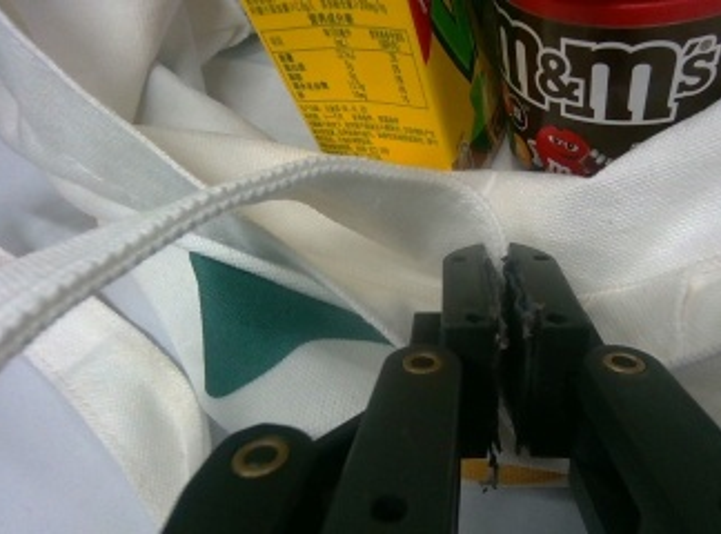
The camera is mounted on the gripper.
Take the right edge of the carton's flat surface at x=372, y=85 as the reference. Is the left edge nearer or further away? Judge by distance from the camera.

Further away.

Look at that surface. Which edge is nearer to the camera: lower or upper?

Upper.

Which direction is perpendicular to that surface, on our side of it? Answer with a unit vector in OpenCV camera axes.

[-0.38, 0.81, -0.45]

